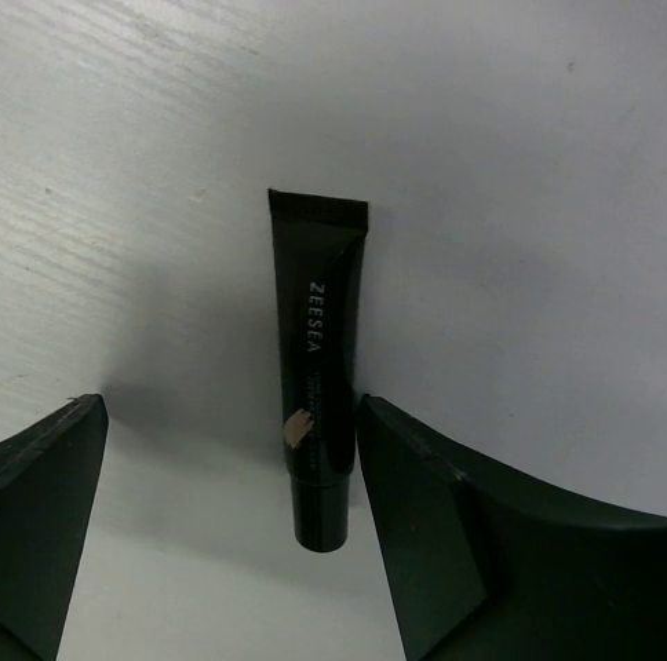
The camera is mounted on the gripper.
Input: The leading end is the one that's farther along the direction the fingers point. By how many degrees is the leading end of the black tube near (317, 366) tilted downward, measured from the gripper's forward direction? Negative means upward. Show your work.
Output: Ends: upper (315, 188); lower (317, 551)
Axis, lower to upper (right, down, forward): [0.01, -0.94, -0.35]
Fingers: [-0.12, -0.76, 0.64]
Result: -61
